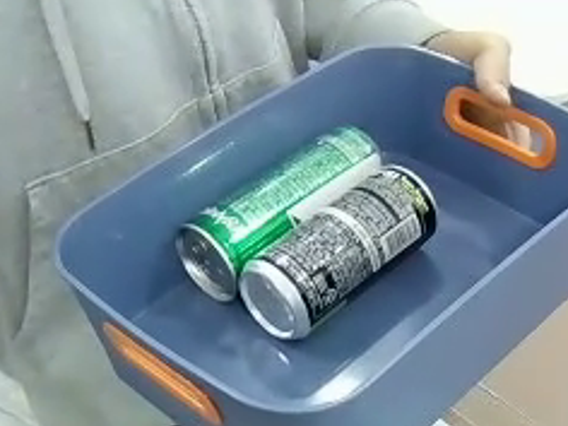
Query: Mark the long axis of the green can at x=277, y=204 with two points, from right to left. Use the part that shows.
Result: x=371, y=138 and x=186, y=272
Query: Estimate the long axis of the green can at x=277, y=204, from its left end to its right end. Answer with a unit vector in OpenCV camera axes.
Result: [0.72, -0.54, 0.44]
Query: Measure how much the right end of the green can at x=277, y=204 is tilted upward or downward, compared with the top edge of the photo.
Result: Upward by 36°
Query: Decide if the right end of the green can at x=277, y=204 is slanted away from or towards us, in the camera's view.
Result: Away from us
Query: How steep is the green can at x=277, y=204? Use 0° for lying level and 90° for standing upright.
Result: 0°
